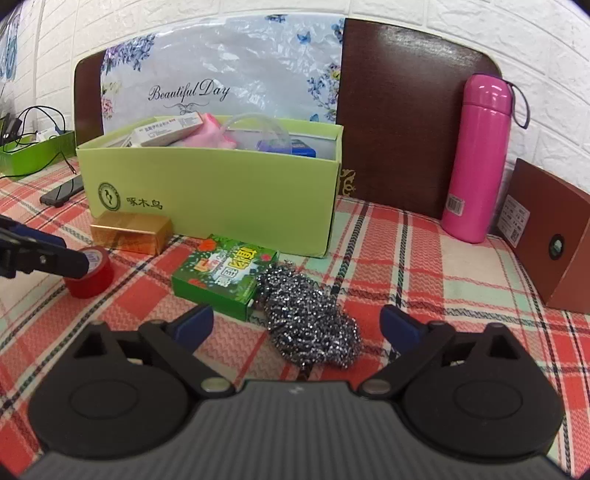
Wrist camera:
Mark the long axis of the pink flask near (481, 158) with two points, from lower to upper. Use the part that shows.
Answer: (460, 239) and (491, 75)
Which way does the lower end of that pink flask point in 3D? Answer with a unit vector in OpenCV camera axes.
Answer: [-0.08, 0.90, 0.43]
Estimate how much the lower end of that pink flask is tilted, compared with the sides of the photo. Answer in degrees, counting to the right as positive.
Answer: -11
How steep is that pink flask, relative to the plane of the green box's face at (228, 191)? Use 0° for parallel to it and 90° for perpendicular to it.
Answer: 10 deg
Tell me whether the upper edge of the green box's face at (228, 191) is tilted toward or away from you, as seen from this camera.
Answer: toward
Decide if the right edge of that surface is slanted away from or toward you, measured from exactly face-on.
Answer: toward
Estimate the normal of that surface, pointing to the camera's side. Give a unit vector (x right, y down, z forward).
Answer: [-0.18, 0.56, -0.81]
